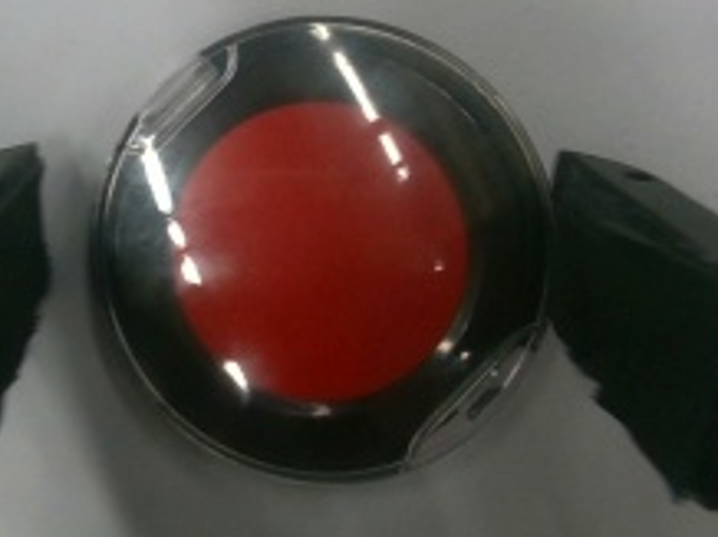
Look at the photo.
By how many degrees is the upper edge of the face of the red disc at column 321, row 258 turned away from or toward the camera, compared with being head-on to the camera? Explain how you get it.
Normal (right, down, forward): (0.19, 0.10, -0.98)
Result: Toward by 5°

